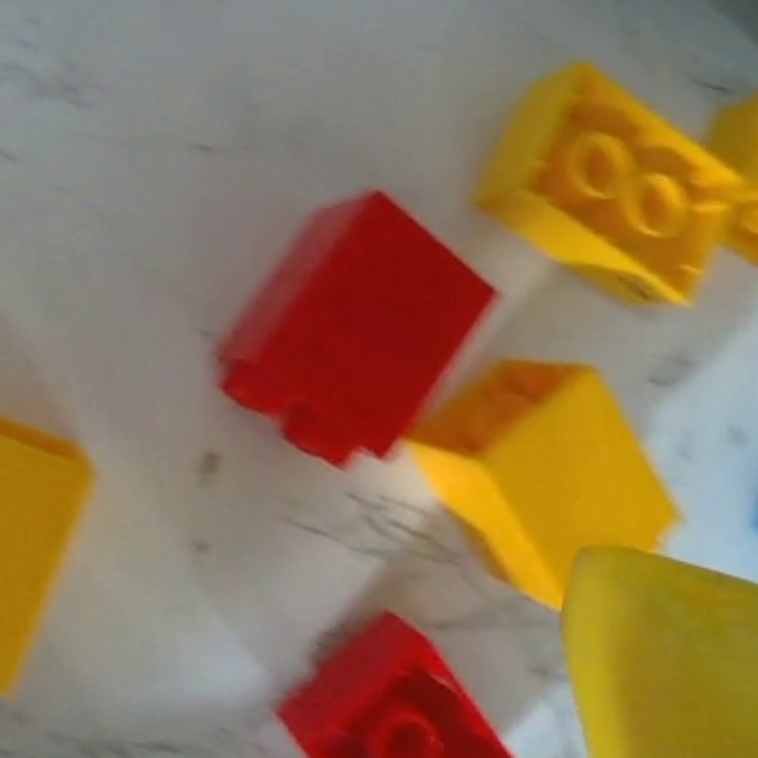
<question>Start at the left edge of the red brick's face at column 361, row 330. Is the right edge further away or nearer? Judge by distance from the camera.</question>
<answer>Further away</answer>
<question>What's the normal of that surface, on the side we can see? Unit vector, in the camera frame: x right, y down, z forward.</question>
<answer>[0.39, 0.06, -0.92]</answer>
